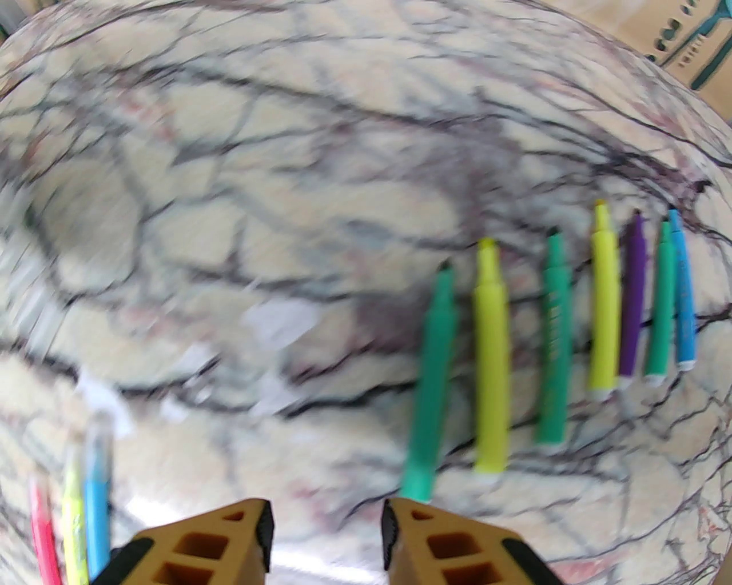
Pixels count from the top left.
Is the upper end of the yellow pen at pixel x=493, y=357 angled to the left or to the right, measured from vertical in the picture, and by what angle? 1° left
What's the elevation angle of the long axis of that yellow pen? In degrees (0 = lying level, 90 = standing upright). 2°
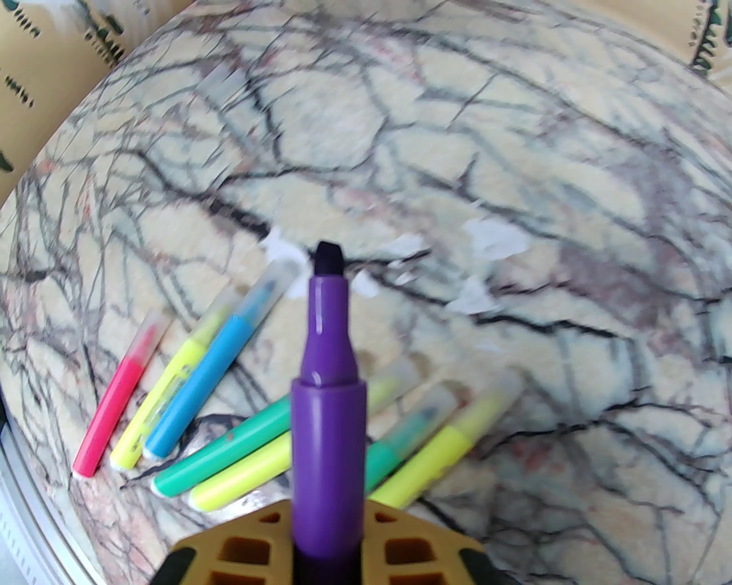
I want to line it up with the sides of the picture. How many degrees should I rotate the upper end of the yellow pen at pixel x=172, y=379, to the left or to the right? Turn it 34° left
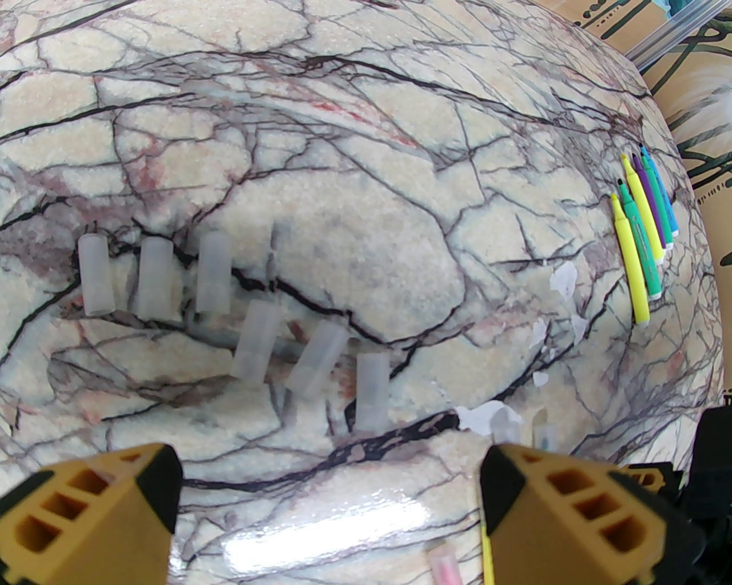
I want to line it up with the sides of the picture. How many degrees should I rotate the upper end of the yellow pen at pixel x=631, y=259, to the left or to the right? Turn it 13° right
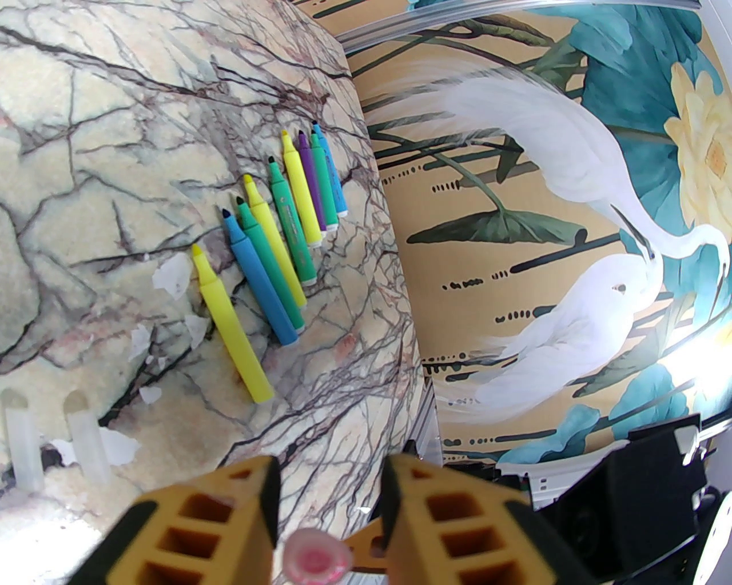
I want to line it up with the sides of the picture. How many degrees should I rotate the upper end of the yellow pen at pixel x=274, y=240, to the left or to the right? Turn it 24° right
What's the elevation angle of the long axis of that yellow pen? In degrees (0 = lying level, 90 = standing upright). 3°
